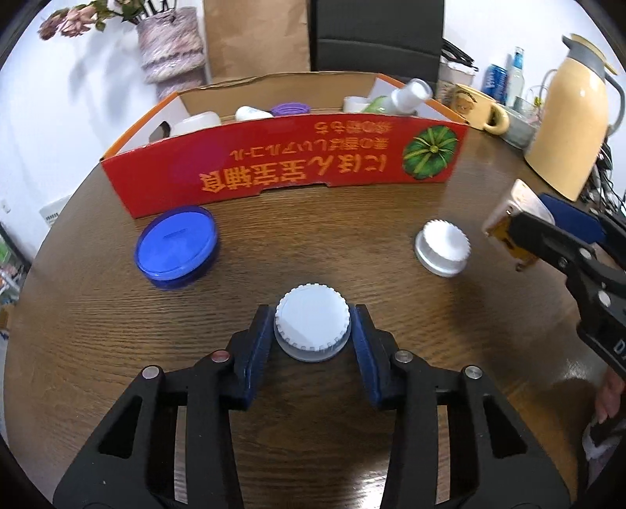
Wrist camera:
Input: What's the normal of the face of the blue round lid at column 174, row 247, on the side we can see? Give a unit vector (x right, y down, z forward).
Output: x=0.02, y=-0.60, z=-0.80
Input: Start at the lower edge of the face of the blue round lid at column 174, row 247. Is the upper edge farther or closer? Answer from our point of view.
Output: farther
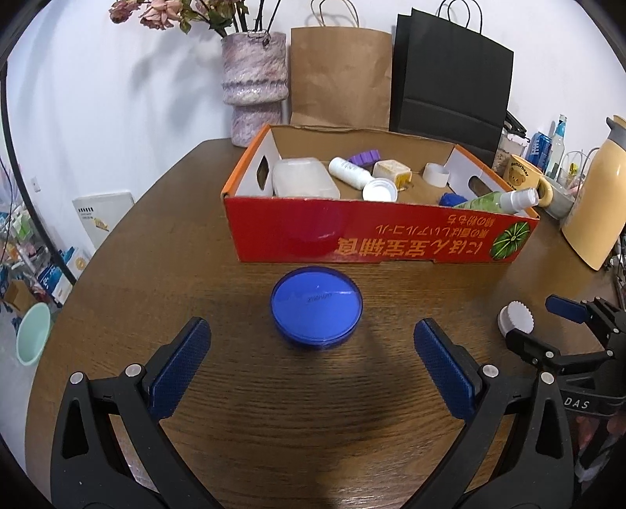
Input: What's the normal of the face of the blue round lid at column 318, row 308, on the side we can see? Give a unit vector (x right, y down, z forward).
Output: x=0.04, y=-0.71, z=-0.70
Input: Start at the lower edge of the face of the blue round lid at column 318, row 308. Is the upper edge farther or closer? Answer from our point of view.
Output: farther
